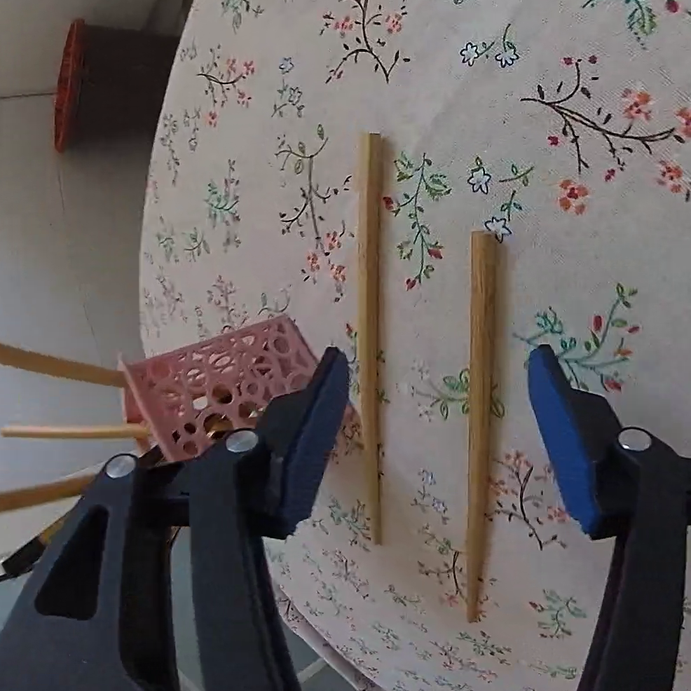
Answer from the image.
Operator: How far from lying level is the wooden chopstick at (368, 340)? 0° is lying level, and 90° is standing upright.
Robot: 0 degrees
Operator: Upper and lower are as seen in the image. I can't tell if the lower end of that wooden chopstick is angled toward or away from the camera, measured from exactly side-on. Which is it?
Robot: away
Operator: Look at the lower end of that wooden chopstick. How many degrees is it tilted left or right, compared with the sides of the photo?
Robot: right by 1 degree
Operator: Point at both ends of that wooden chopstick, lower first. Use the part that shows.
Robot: (376, 544) and (371, 133)
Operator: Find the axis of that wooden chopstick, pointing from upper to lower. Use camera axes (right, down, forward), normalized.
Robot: x=0.02, y=0.90, z=0.44
